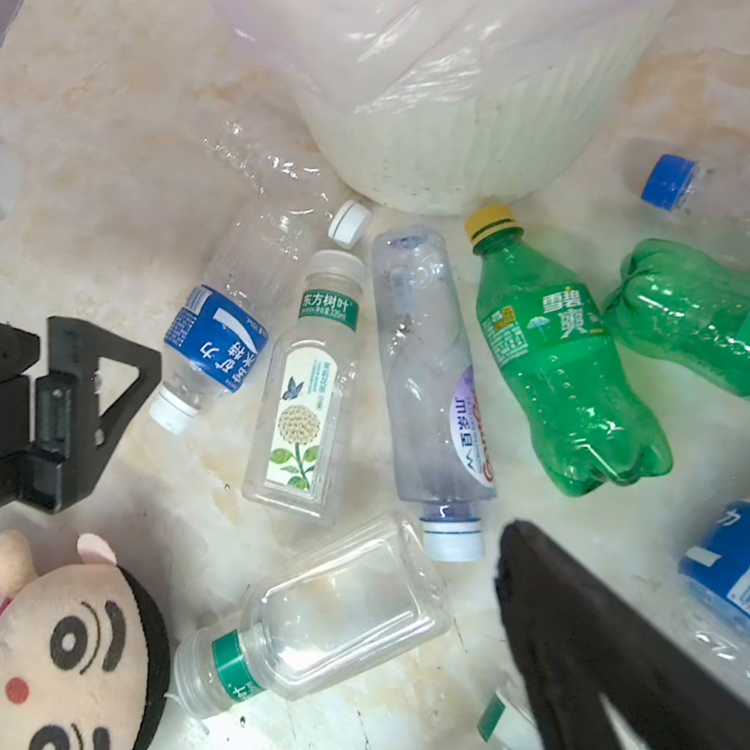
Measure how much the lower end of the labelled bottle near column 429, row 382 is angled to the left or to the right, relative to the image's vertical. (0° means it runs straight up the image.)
7 degrees right.

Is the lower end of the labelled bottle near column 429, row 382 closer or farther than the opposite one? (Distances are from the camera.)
Closer.

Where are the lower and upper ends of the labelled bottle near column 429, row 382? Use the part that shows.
column 453, row 561 and column 409, row 226

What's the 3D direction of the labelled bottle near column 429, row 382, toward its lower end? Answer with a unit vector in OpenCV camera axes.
x=0.07, y=0.98, z=-0.19

